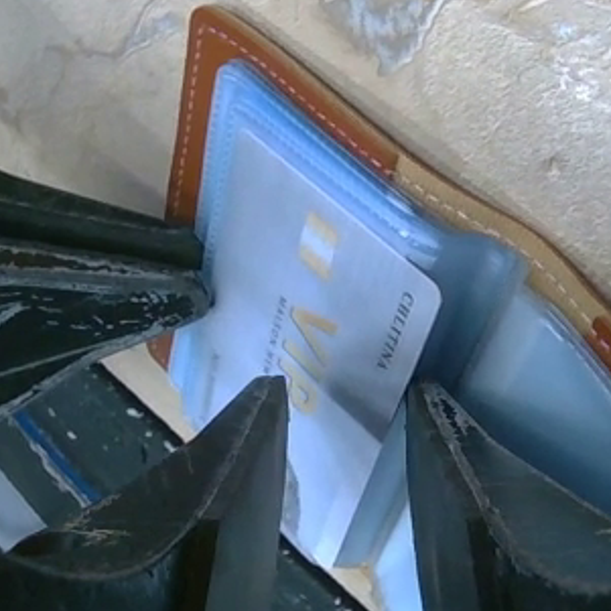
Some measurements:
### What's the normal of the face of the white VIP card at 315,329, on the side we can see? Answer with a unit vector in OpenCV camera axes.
(-0.76, 0.28, -0.59)

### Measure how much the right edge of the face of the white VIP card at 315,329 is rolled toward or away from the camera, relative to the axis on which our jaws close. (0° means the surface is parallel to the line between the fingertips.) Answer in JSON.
{"direction": "toward", "degrees": 46}

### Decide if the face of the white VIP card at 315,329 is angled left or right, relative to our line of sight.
Left

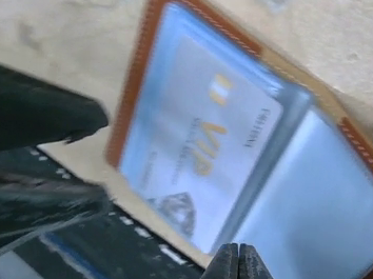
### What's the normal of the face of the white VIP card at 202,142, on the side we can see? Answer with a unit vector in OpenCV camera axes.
(-0.63, 0.25, -0.74)

